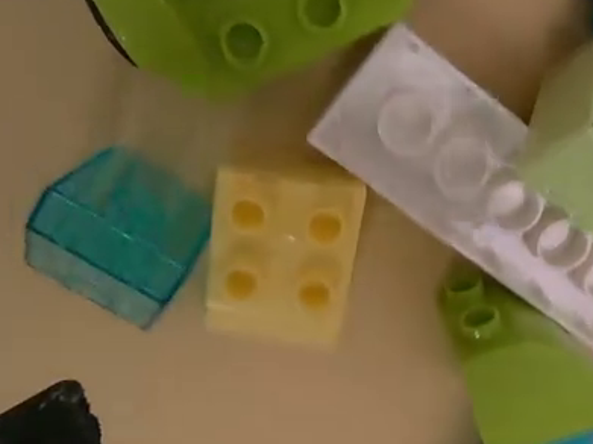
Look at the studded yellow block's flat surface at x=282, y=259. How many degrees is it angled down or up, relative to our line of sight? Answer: down by 23°
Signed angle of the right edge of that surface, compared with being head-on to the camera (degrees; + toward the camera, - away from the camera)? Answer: 6
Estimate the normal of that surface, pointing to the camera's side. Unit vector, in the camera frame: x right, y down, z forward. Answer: (-0.08, 0.32, -0.94)
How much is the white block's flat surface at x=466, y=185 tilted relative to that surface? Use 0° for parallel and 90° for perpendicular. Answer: 2°
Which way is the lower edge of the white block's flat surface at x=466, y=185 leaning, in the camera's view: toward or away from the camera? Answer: away
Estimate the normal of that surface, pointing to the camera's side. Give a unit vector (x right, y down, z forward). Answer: (-0.06, 0.35, -0.93)
